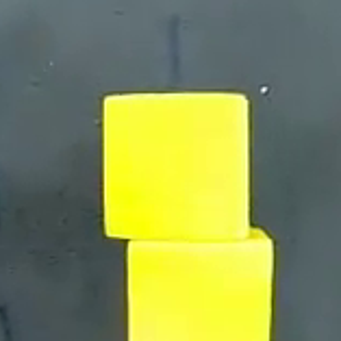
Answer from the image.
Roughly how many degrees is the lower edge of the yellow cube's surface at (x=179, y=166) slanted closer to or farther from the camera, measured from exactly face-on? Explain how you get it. Normal (right, down, forward): (-0.09, -0.04, -1.00)
Result: Closer by 3°.
